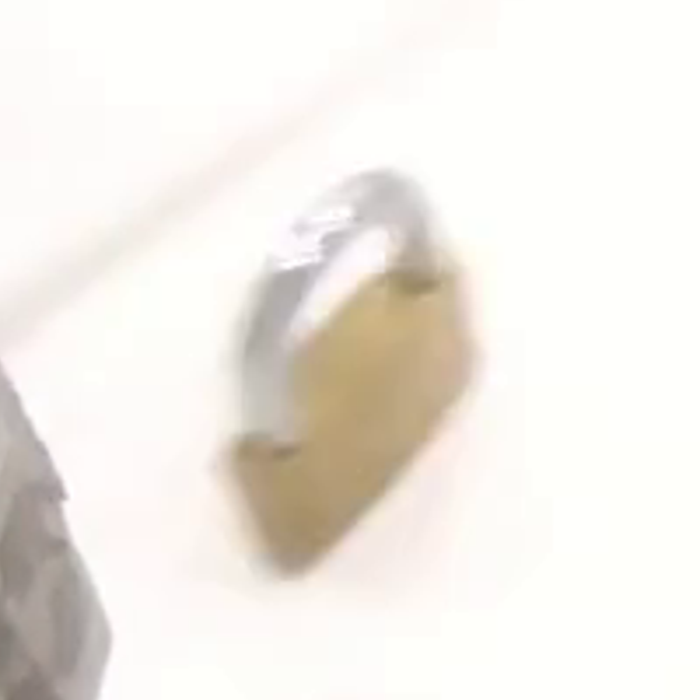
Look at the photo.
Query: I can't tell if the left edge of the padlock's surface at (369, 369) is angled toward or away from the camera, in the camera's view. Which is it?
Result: toward
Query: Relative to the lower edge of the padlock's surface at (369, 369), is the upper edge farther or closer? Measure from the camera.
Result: closer
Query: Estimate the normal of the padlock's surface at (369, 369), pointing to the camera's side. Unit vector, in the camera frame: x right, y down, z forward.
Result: [0.76, 0.48, -0.45]
